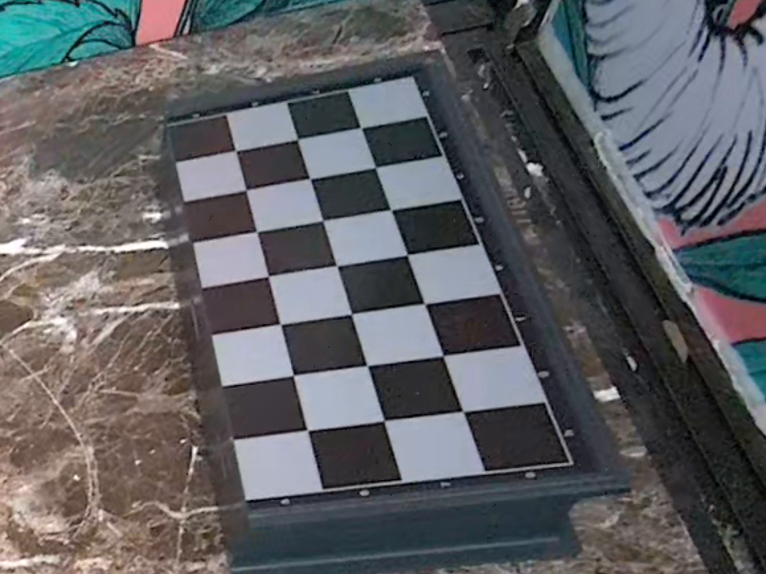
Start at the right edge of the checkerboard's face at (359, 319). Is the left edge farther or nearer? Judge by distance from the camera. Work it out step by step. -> Normal (right, down, forward): [0.20, -0.74, -0.64]
Result: Nearer.
